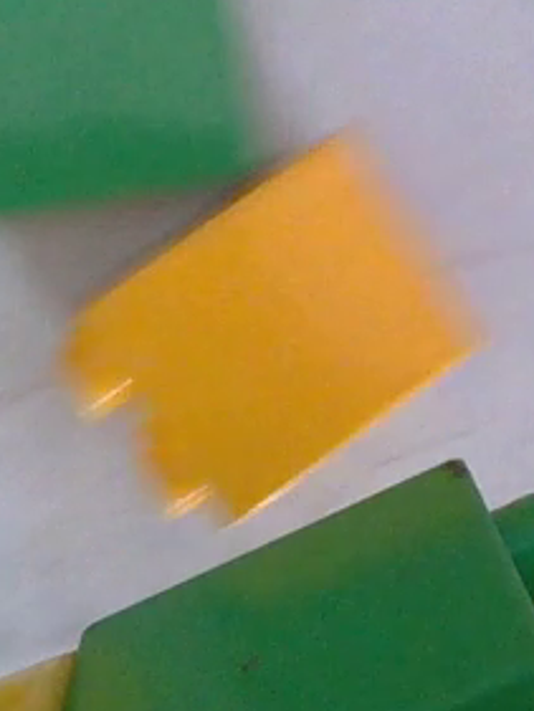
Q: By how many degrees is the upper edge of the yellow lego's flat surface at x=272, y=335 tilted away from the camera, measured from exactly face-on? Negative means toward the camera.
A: -6
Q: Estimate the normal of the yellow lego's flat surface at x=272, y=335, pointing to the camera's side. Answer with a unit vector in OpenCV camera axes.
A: x=0.13, y=0.13, z=-0.98
